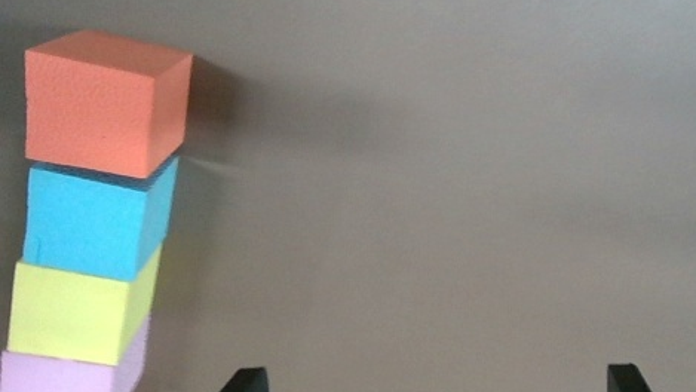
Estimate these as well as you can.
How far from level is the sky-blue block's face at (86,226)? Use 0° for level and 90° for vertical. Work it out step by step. Normal (right, down, forward): x=-0.04, y=0.40, z=-0.92
Up: x=-0.06, y=0.43, z=-0.90
Result: 2 deg
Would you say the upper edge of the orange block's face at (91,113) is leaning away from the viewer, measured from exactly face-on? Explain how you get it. Normal (right, down, forward): x=-0.02, y=0.45, z=-0.89
Result: No
